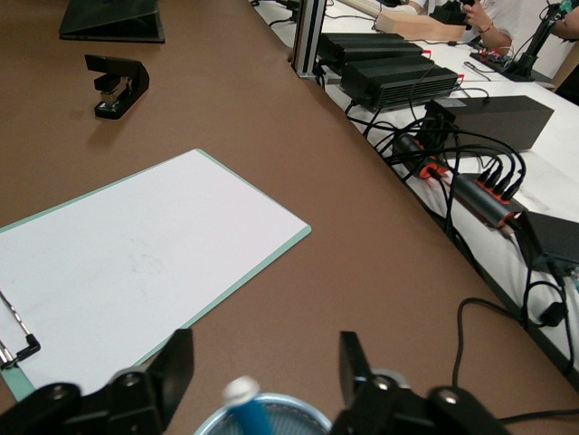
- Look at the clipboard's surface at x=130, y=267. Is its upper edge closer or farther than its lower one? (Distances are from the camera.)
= farther
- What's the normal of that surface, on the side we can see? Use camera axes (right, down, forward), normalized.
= x=0.14, y=-0.72, z=-0.68
